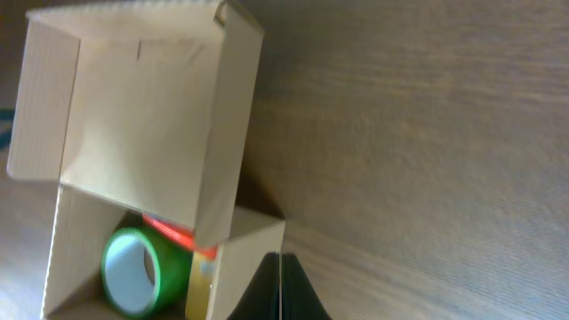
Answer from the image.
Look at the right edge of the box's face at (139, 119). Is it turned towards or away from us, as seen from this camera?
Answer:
towards
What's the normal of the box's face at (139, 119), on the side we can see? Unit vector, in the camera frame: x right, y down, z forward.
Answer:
x=-0.41, y=-0.03, z=-0.91
